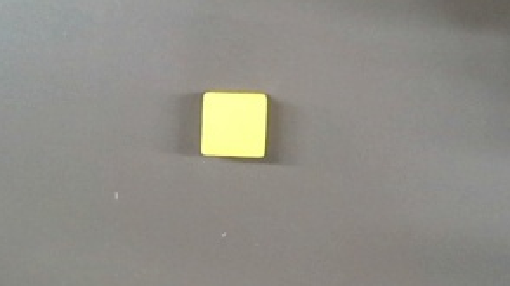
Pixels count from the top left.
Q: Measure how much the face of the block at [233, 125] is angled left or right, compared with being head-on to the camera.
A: 2° left
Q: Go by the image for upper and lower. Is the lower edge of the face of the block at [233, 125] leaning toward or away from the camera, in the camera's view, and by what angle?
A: 1° away
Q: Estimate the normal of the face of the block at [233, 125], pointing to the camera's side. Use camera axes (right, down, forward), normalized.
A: x=-0.01, y=0.04, z=-1.00
